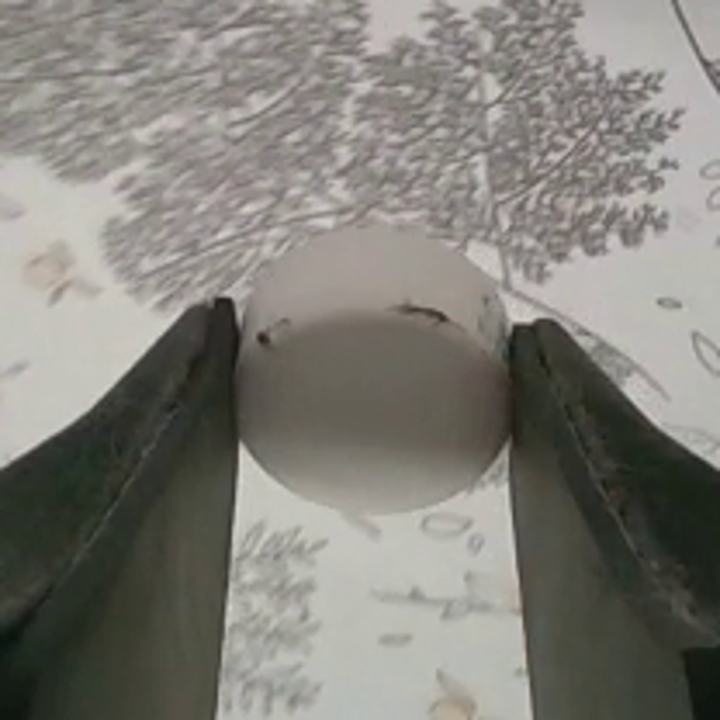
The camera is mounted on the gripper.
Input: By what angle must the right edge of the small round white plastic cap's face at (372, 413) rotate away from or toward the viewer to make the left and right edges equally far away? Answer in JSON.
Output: {"turn": "away", "degrees": 1}
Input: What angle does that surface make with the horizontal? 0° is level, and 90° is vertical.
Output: 12°
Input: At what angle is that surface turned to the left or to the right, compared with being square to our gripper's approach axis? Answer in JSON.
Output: {"direction": "none", "degrees": 0}
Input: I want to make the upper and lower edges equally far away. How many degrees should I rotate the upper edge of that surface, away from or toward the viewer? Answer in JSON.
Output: {"turn": "away", "degrees": 42}
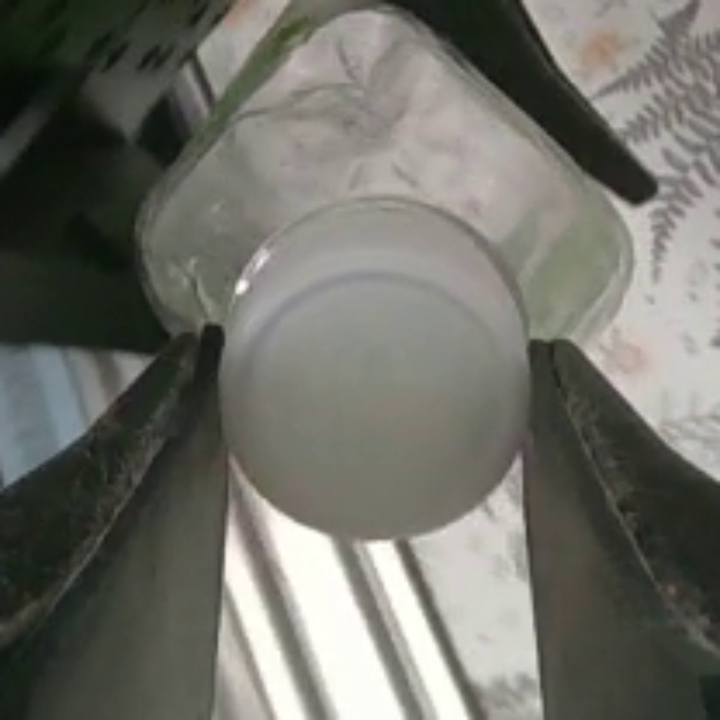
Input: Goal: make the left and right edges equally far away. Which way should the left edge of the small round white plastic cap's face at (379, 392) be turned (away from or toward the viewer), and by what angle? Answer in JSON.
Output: {"turn": "away", "degrees": 5}
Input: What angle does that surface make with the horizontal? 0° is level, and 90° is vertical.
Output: 41°
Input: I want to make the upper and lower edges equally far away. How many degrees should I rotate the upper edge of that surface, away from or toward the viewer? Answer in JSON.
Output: {"turn": "away", "degrees": 13}
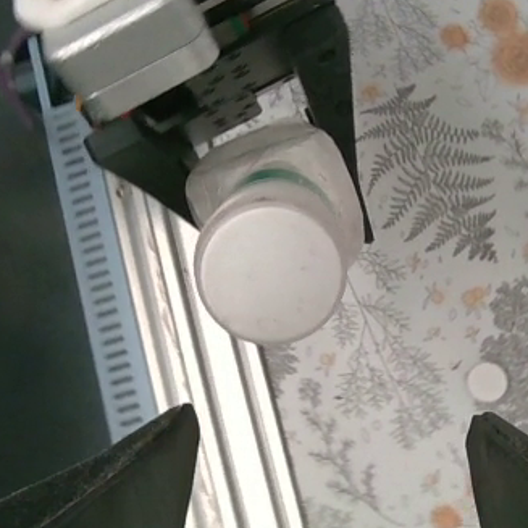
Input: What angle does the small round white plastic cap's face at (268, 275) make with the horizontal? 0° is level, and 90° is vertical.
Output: 27°
